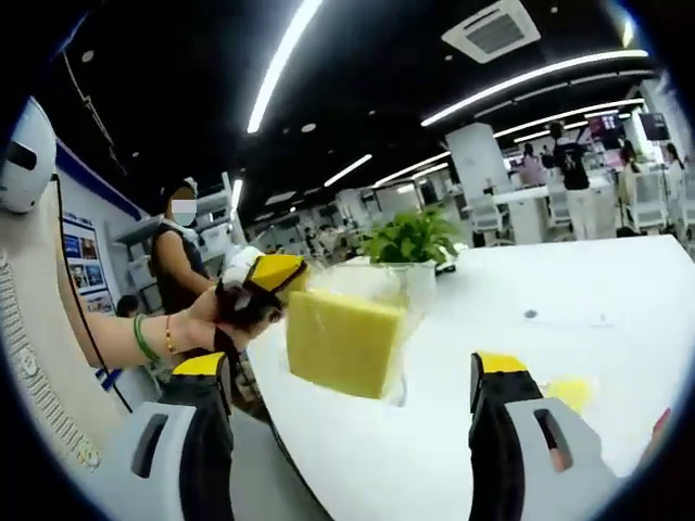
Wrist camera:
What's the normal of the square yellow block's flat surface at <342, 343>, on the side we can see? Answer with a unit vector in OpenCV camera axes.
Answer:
[-0.45, -0.08, -0.89]
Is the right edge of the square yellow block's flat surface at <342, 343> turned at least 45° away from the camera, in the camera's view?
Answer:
No.
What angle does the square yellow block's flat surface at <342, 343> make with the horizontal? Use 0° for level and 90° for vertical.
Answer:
68°.
